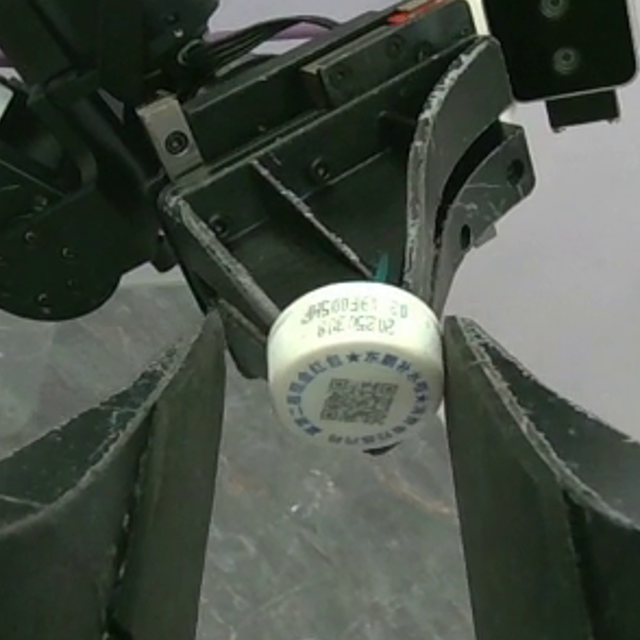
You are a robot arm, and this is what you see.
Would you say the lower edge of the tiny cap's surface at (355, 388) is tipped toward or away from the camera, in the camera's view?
away
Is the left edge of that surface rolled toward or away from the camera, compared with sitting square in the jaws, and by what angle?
0 degrees
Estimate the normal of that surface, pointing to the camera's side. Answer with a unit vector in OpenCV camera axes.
[-0.02, 0.68, -0.73]
